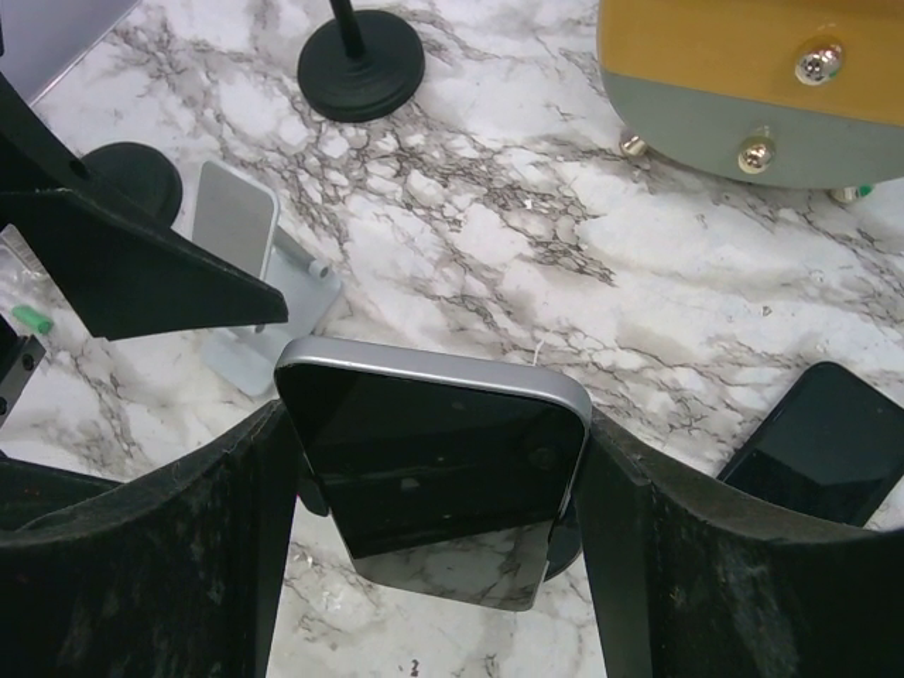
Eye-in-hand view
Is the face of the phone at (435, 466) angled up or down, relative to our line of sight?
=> down
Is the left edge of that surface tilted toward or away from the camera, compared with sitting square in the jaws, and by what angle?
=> 9 degrees away
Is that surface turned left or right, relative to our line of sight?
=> left
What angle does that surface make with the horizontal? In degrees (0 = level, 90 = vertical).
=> 63 degrees
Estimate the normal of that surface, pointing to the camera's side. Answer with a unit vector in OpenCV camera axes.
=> [-0.16, 0.70, -0.70]
